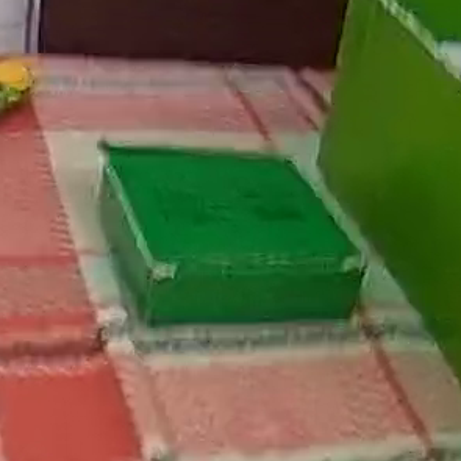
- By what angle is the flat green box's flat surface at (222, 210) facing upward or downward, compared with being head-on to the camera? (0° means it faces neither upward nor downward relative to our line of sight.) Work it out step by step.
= Normal (right, down, forward): x=0.14, y=-0.86, z=-0.48
Result: Up by 62 degrees
